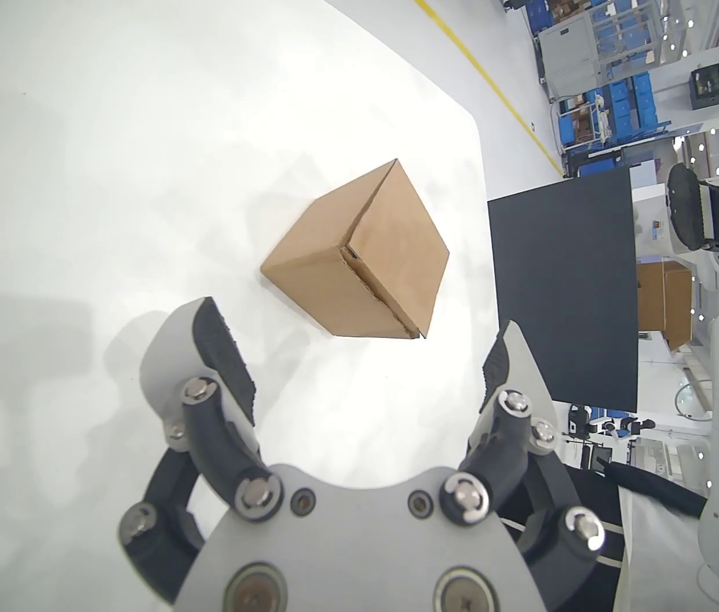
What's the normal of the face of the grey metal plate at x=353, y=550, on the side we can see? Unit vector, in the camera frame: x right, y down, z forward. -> [0.00, -0.76, -0.65]
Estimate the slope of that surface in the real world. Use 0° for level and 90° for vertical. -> 61°
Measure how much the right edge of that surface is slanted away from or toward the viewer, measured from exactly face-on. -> Toward by 1°
